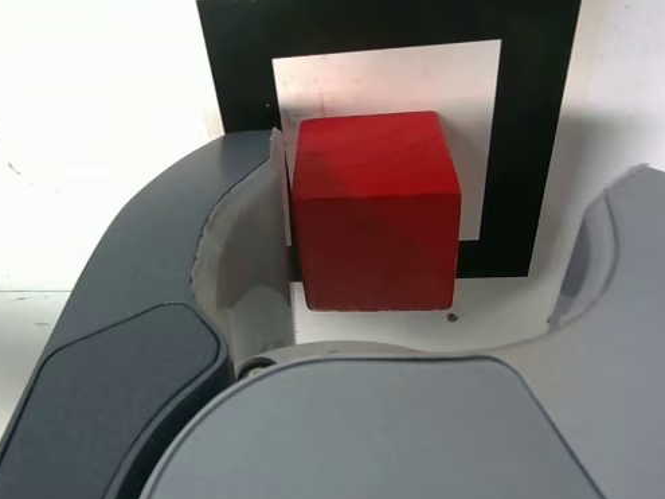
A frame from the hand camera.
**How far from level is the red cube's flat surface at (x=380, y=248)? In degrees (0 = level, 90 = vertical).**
10°.

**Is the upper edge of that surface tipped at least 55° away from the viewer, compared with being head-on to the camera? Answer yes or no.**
No.

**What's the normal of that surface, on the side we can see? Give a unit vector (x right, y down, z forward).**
x=-0.01, y=0.55, z=-0.84

